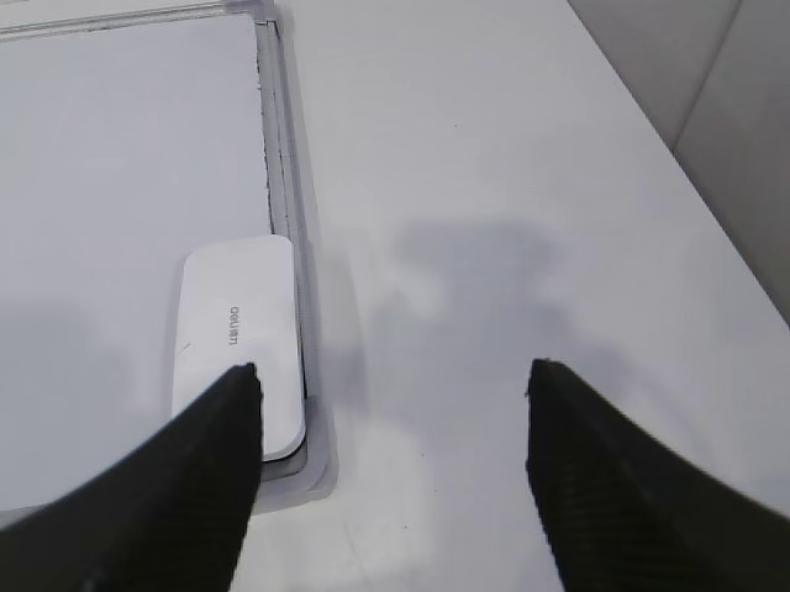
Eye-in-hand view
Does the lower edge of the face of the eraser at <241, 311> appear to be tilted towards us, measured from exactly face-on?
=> Yes.
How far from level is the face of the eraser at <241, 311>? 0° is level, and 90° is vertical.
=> 6°.
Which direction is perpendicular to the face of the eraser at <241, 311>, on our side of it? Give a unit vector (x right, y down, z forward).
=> (-0.07, -0.61, -0.79)
